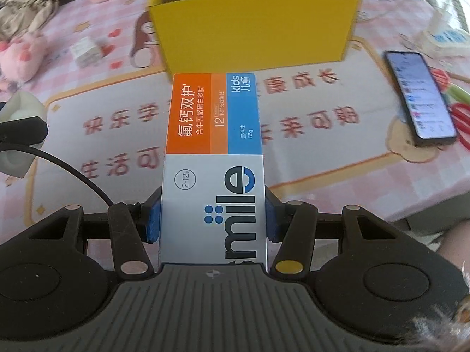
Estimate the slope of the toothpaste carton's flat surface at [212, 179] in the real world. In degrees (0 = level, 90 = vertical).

6°

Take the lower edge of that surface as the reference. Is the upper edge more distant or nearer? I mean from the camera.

more distant

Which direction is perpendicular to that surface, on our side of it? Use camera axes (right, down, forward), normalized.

[0.05, -0.30, -0.95]

